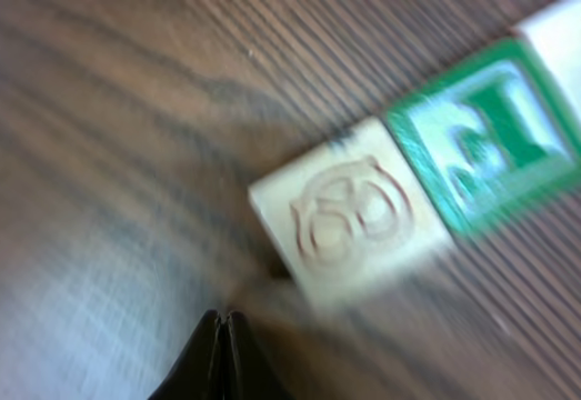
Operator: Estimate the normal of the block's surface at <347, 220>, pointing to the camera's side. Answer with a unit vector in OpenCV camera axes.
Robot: x=0.12, y=0.08, z=-0.99
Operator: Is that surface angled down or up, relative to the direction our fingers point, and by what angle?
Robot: up by 20°
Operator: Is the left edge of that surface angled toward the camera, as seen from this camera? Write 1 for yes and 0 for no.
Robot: 1
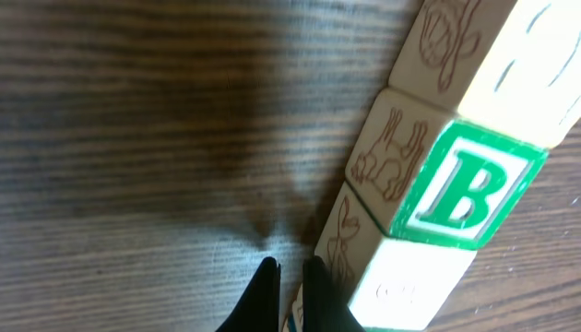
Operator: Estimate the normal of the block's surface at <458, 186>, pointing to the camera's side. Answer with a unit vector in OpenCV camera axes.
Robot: x=0.15, y=0.42, z=-0.89
